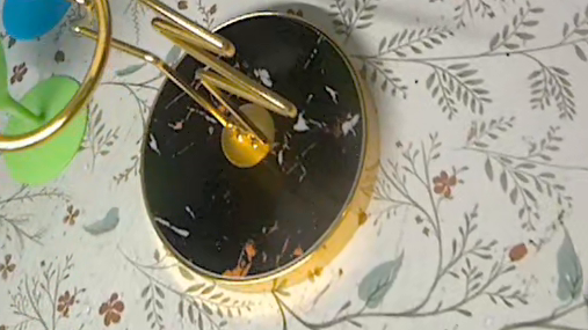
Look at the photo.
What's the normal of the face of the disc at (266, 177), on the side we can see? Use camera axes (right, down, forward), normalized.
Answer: (-0.37, -0.30, -0.88)
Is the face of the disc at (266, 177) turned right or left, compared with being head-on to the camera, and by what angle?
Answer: 24 degrees left
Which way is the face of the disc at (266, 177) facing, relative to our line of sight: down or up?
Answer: up
